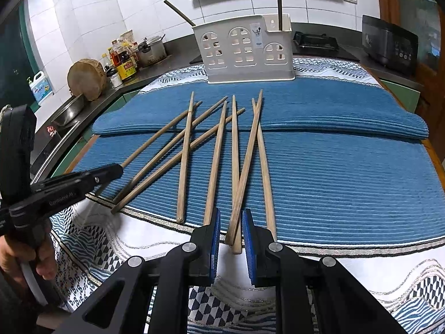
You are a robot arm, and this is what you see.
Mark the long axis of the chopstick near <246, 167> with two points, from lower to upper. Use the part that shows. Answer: <228, 244> and <261, 89>
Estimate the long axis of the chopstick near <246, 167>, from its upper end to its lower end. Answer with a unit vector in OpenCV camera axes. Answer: [-0.25, 0.79, -0.56]
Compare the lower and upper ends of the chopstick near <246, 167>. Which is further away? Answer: The upper end
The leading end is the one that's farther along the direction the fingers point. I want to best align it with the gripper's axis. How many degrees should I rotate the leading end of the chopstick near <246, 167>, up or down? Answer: Turn it 40 degrees down
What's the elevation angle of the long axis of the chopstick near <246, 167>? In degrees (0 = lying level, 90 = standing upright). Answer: 4 degrees
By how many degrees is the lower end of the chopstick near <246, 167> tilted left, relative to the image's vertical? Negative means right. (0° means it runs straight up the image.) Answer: 12
